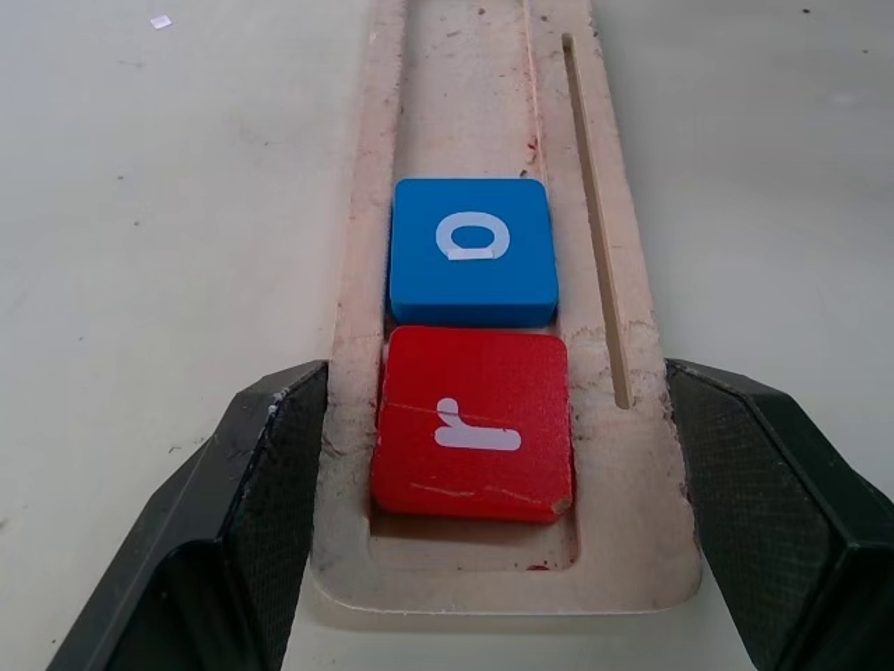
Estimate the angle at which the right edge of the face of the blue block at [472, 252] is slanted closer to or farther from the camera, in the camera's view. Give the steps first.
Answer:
Normal (right, down, forward): [0.01, -0.47, -0.88]
Result: Farther from the camera by 4°.
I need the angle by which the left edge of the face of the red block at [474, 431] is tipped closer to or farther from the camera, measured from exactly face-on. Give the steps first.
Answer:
Normal (right, down, forward): [0.00, -0.49, -0.87]
Result: Closer to the camera by 3°.
